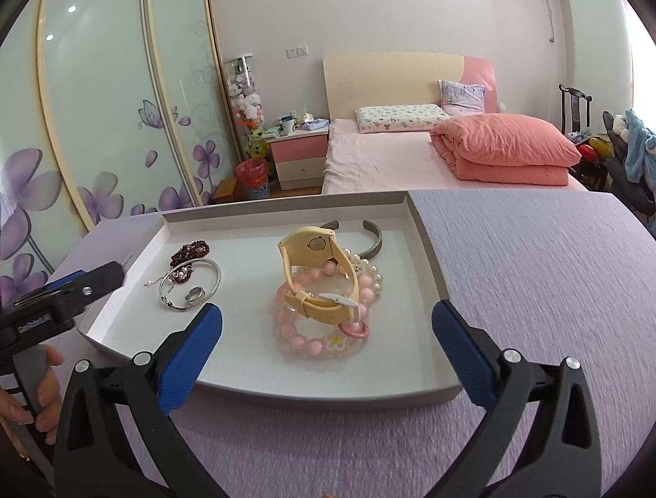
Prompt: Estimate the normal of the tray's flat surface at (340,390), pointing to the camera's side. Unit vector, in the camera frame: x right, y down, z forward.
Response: [-0.13, -0.75, -0.65]

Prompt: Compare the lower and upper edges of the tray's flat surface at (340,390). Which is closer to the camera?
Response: lower

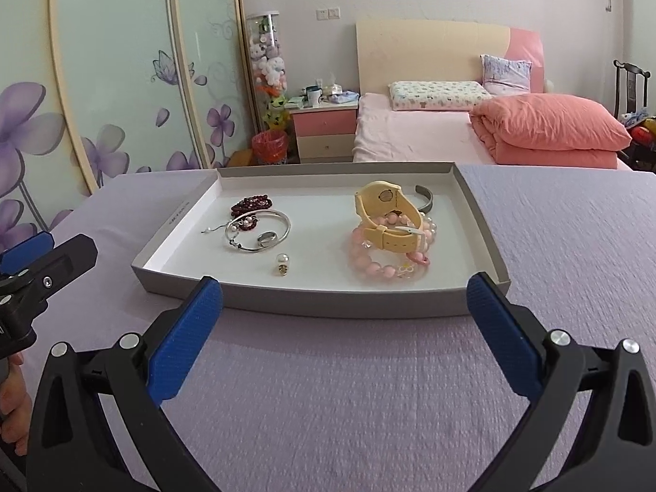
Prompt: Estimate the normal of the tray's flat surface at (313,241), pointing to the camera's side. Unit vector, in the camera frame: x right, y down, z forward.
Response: [-0.12, -0.74, -0.66]

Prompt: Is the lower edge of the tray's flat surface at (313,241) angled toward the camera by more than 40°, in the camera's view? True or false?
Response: true

